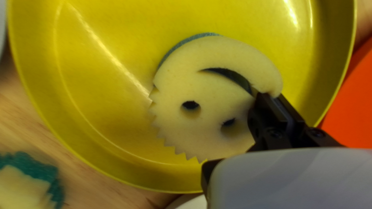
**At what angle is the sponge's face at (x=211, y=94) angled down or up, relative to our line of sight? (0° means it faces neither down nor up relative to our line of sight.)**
down by 27°

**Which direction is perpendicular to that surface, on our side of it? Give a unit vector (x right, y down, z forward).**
x=-0.05, y=0.49, z=-0.87

